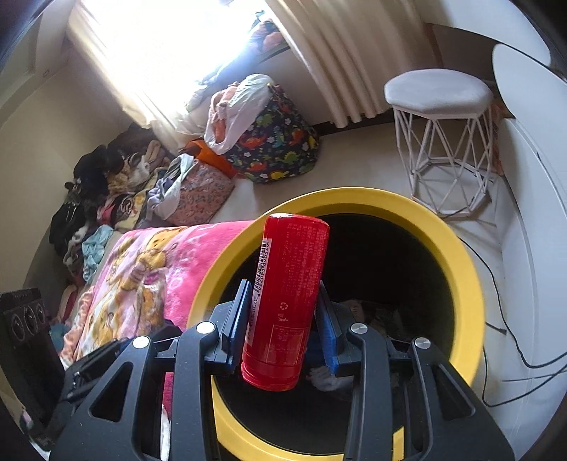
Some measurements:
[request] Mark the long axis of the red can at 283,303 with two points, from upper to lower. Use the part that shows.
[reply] 296,214 and 268,391
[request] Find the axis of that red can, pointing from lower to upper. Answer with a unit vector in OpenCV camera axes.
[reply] (0.15, -0.98, 0.12)
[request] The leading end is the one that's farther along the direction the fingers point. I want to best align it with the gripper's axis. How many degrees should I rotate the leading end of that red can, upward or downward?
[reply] Turn it 69 degrees downward.
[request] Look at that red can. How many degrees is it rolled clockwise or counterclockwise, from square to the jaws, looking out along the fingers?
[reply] 9 degrees clockwise.
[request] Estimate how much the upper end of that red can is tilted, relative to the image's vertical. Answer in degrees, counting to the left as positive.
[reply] -9
